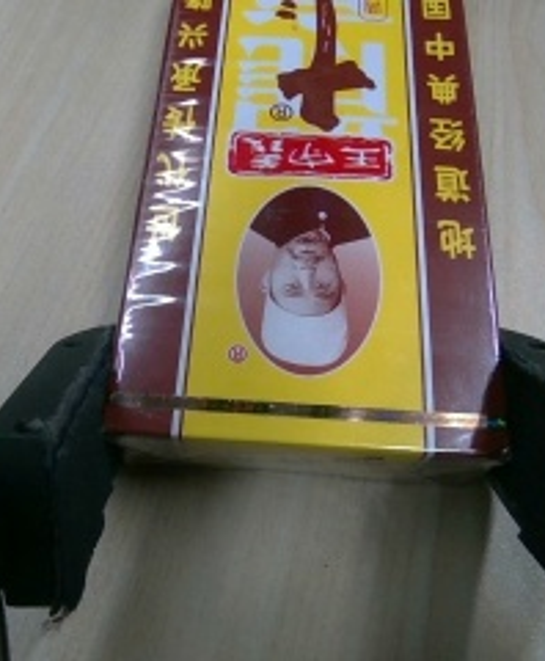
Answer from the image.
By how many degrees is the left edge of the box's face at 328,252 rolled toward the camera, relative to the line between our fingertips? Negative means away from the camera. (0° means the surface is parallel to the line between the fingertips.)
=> -2
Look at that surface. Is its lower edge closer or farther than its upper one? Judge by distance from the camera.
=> Closer
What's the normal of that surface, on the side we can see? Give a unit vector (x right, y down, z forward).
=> x=0.02, y=-0.37, z=-0.93
